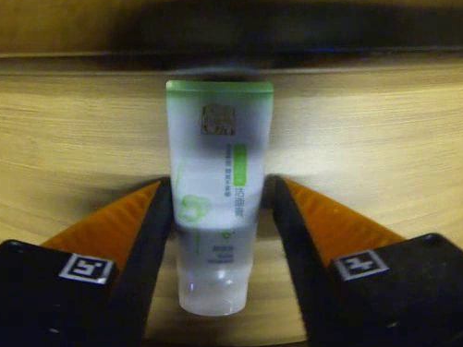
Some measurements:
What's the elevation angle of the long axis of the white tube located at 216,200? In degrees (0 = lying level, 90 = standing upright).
11°.
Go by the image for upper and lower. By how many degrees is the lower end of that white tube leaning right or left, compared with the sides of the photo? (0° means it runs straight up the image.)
Left by 4°.
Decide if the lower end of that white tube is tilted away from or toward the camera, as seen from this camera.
Away.
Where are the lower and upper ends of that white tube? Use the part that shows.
208,314 and 224,80
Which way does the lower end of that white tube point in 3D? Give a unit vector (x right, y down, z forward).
(-0.06, 0.92, 0.38)
